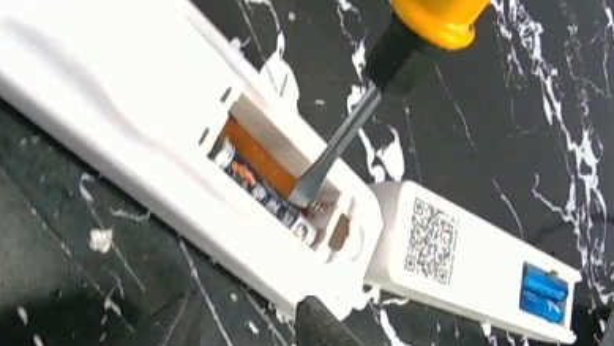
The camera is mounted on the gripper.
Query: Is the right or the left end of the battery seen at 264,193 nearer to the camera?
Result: Left.
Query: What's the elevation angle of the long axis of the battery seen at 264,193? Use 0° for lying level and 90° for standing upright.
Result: 1°.
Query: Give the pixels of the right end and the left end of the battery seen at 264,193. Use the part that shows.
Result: 314,241 and 213,145
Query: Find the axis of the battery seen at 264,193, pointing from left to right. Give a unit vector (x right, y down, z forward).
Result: [0.60, 0.61, 0.52]
